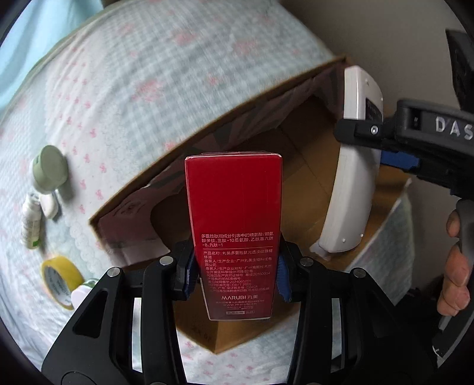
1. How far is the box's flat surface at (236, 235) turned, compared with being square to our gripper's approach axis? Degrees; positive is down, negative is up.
-7
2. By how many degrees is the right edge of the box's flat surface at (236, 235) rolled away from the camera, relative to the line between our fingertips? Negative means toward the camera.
1
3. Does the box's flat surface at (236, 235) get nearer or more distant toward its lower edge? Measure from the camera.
more distant
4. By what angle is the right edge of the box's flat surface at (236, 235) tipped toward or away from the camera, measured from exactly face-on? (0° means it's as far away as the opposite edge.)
away by 2°
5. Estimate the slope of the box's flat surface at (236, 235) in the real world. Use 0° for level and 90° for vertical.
12°
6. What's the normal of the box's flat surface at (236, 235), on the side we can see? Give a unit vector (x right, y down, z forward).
[0.04, 0.21, -0.98]
